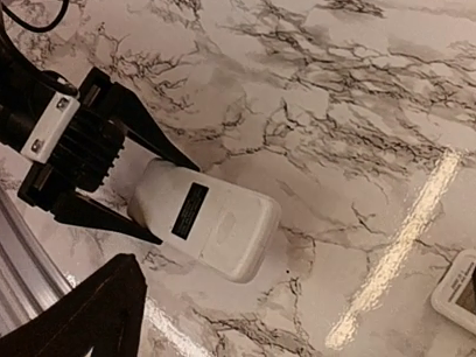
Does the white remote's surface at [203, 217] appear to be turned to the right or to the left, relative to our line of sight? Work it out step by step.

Normal (right, down, forward): x=-0.61, y=-0.36, z=-0.70
Result: left

